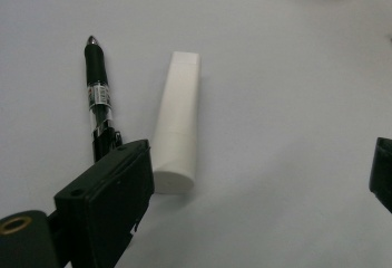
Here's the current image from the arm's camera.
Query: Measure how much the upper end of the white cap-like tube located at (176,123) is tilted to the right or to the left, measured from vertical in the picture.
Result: right by 6 deg
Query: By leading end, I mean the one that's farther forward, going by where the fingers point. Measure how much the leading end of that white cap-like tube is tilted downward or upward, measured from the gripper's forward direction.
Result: up by 37 deg
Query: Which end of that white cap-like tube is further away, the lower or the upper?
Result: upper
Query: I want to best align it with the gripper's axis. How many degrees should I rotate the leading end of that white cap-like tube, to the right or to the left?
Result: turn it right by 4 deg
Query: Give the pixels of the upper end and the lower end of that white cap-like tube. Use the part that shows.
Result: (184,51) and (169,194)
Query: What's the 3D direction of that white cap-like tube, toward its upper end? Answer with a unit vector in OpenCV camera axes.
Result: [0.04, -0.81, 0.58]
